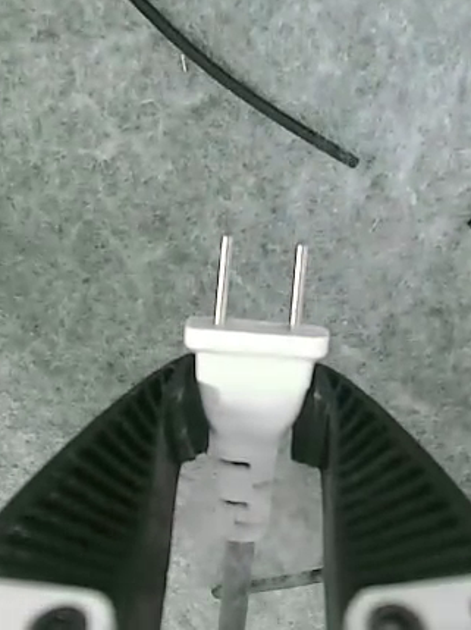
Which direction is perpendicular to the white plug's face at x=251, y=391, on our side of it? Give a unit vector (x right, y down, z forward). [-0.14, 0.23, -0.96]
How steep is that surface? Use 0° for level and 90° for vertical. 16 degrees.
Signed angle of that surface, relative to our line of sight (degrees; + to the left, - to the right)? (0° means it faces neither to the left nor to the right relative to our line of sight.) 7
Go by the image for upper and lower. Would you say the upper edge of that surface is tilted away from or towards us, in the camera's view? Towards.
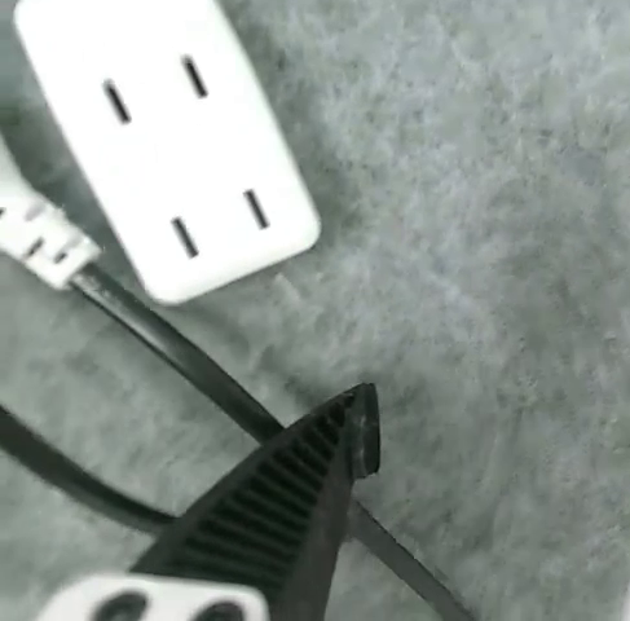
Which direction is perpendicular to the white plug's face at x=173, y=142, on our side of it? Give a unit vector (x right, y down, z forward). [0.07, 0.14, -0.99]
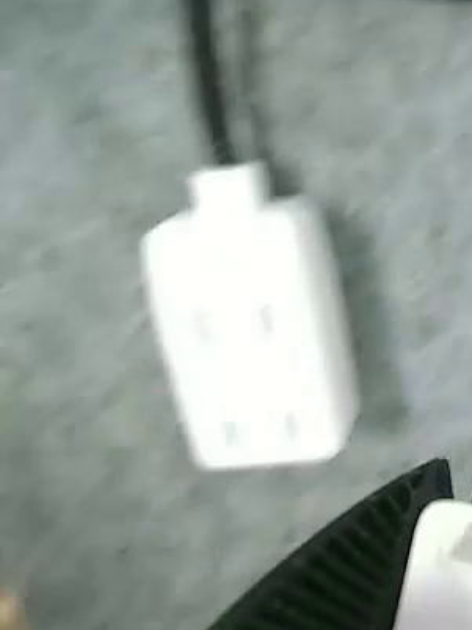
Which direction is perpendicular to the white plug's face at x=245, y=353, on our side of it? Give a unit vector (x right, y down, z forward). [-0.31, 0.35, -0.89]
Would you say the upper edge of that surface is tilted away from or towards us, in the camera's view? Towards.
